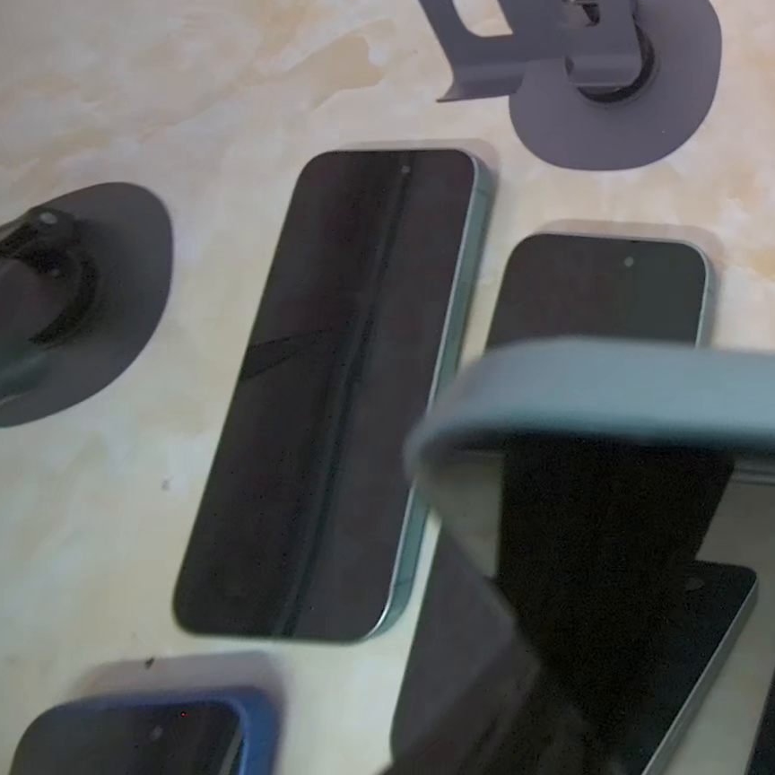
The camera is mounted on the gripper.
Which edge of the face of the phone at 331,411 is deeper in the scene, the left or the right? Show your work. Normal (right, down, forward): x=-0.66, y=-0.13, z=-0.74
Result: The left edge.
